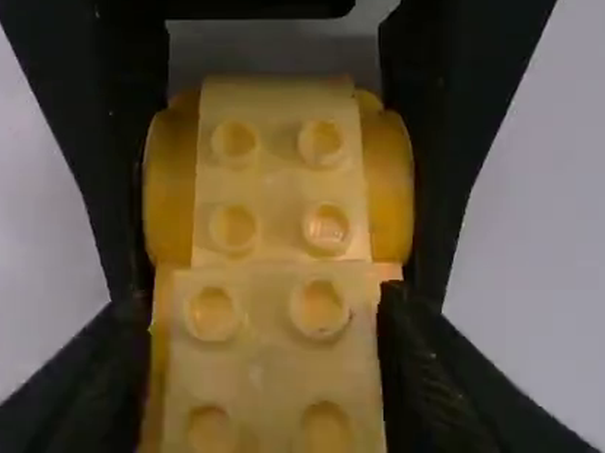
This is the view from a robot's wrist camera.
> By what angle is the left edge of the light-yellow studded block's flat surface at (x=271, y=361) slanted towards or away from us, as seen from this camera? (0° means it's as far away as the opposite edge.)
0 degrees
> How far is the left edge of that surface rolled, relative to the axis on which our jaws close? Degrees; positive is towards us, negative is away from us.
0
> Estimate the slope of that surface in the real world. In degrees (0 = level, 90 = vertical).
4 degrees
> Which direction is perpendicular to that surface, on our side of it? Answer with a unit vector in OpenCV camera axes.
x=0.05, y=-0.23, z=-0.97
